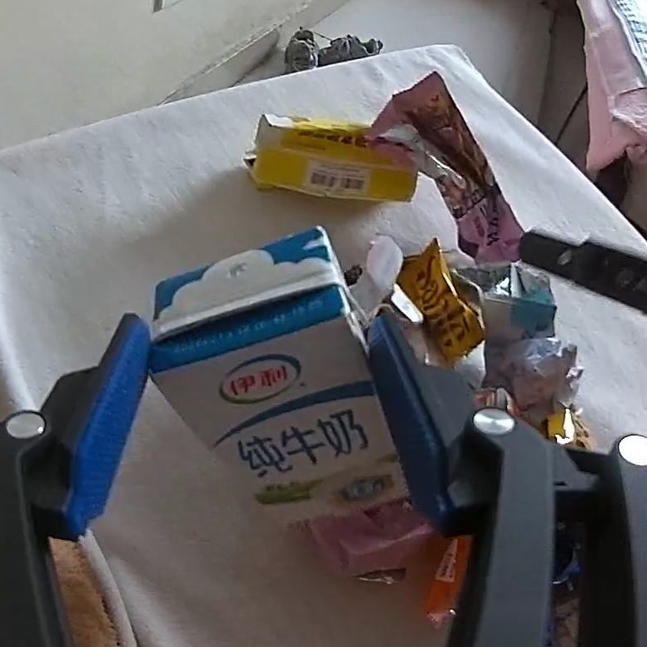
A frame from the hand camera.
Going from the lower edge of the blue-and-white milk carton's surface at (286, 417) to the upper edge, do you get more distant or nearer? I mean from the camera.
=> nearer
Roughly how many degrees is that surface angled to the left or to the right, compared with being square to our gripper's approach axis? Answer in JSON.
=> {"direction": "right", "degrees": 2}
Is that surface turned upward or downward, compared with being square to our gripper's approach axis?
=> down
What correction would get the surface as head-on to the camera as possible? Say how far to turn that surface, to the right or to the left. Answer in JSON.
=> {"turn": "left", "degrees": 7}
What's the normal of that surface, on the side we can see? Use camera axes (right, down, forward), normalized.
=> (0.14, 0.63, -0.77)
